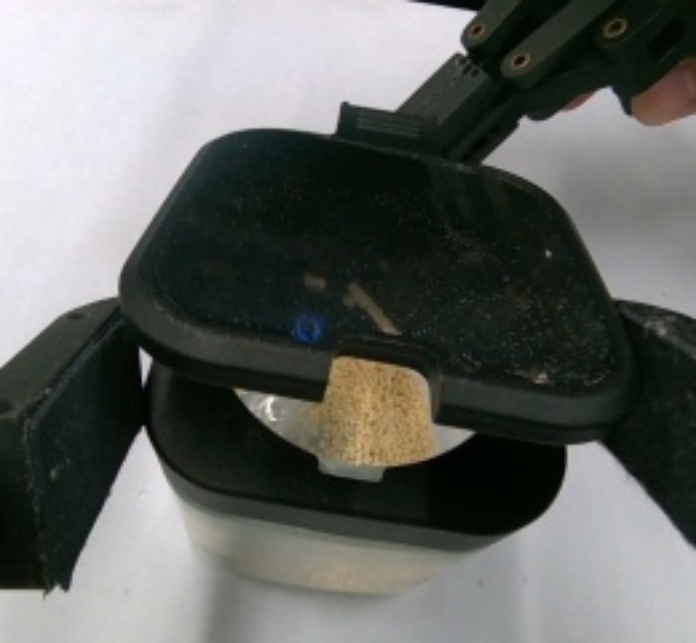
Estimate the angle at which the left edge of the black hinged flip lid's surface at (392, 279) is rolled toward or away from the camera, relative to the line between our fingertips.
6 deg toward.
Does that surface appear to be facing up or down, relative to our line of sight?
Up.
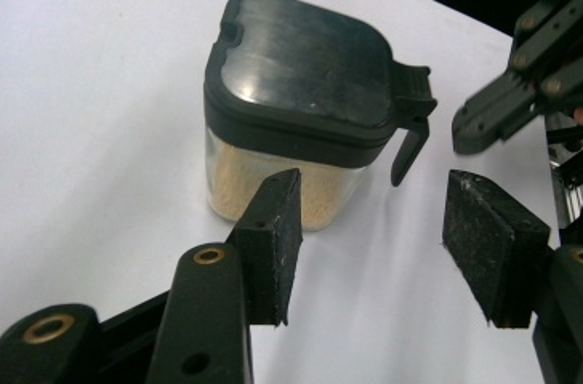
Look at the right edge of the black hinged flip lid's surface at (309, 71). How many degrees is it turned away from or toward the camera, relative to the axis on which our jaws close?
17 deg away.
